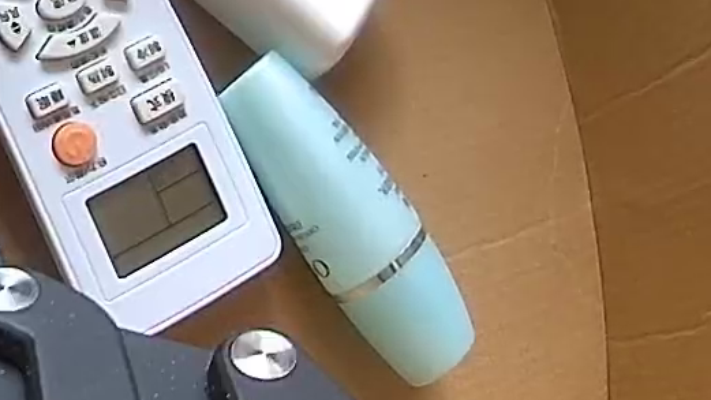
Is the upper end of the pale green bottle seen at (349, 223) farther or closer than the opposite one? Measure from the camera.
closer
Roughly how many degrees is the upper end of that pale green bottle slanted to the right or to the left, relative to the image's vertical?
left by 34 deg
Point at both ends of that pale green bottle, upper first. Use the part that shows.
(243, 72) and (444, 376)
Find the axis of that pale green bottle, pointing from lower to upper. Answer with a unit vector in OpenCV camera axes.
x=-0.59, y=-0.79, z=-0.17
